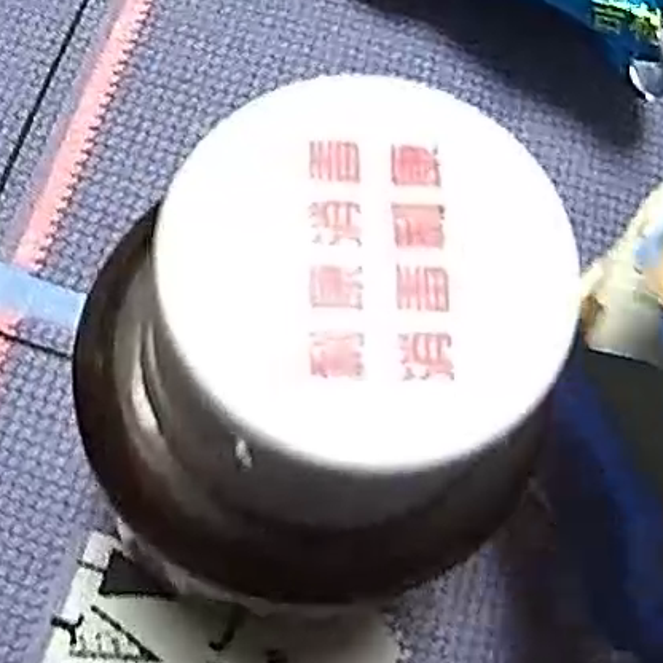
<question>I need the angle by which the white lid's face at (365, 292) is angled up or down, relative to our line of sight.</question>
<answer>up by 18°</answer>
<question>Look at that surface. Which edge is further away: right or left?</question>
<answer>right</answer>
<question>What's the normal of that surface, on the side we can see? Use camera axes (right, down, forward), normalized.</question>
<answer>(0.16, -0.27, -0.95)</answer>
